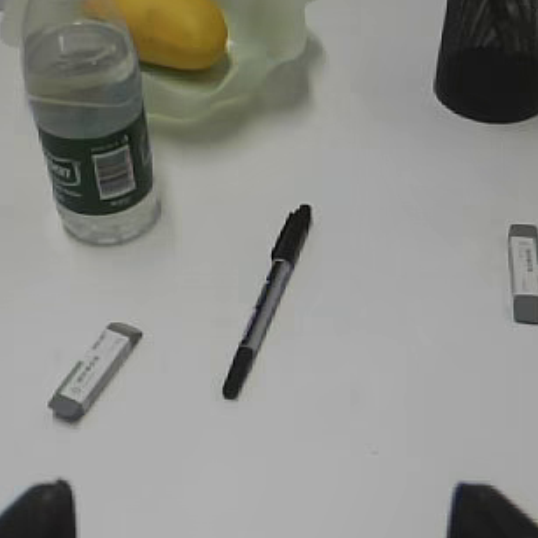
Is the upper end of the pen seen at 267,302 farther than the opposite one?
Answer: yes
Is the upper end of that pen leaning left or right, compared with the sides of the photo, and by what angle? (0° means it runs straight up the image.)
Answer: 21° right
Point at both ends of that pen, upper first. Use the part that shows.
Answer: 305,204 and 229,399
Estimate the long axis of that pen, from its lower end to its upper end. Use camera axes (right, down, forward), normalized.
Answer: x=0.28, y=-0.71, z=0.65
